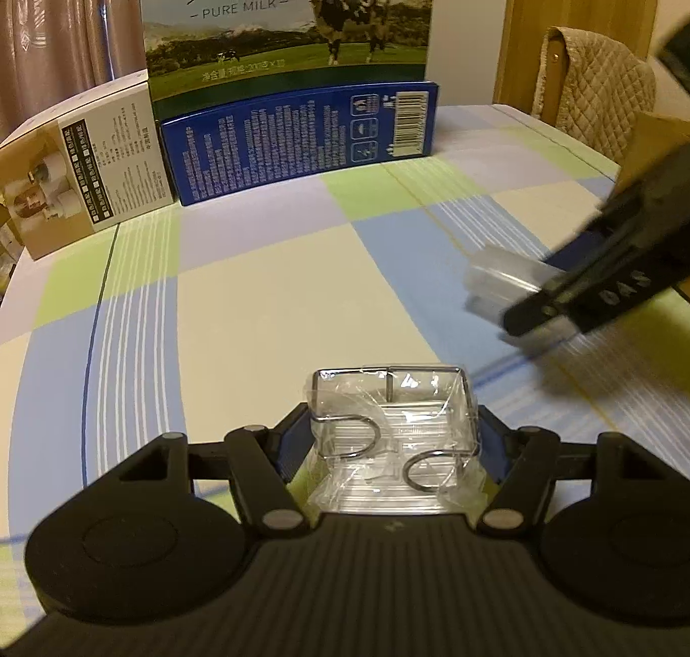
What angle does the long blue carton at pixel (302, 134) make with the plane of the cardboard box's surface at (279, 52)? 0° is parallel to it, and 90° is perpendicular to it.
1°
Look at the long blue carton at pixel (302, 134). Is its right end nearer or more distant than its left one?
More distant
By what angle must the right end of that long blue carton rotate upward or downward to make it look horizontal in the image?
Turn it 11° down
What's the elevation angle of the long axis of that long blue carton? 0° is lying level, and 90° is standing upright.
1°
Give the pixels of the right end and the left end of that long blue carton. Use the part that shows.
(440, 117) and (168, 169)
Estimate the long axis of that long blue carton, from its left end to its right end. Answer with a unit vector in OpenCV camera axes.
x=0.93, y=-0.30, z=0.19
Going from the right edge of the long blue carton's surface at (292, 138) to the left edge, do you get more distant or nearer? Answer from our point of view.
Nearer
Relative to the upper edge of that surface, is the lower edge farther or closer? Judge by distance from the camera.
Farther
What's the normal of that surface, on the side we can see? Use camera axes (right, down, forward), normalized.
x=0.35, y=0.68, z=-0.64
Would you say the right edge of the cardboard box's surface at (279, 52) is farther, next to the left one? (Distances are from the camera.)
Yep
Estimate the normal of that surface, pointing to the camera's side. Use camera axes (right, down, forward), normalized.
x=0.36, y=0.69, z=-0.63
